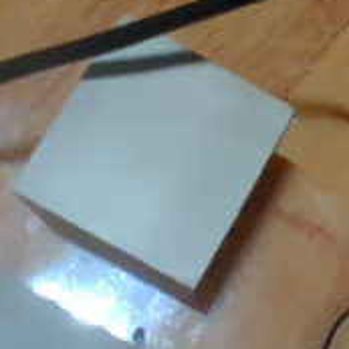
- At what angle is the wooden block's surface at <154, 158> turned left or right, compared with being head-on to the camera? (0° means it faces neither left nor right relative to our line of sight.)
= Right by 1°.
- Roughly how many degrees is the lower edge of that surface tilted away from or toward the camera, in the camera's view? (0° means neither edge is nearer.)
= Toward the camera by 17°.
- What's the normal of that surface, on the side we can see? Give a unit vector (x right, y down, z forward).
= x=0.04, y=-0.27, z=-0.96
